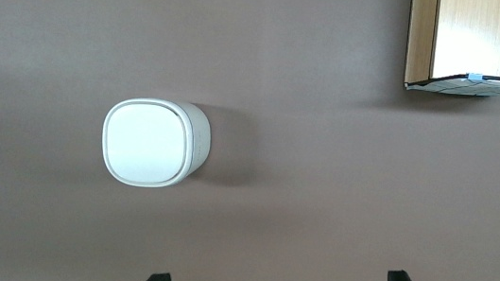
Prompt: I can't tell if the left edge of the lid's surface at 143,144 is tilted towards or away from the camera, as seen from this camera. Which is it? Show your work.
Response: Normal (right, down, forward): (-0.16, 0.09, -0.98)
Result: away from the camera

